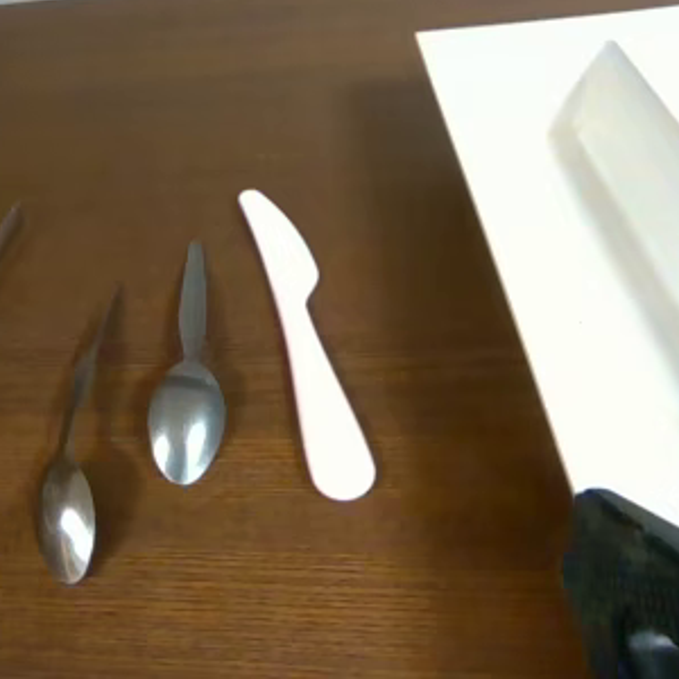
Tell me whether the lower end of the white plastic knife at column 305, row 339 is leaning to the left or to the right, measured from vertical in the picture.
Right
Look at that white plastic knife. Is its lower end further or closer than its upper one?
Closer
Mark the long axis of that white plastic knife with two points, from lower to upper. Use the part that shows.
column 348, row 500 and column 264, row 186
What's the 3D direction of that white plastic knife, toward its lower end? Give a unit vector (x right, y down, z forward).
[0.22, 0.74, -0.64]
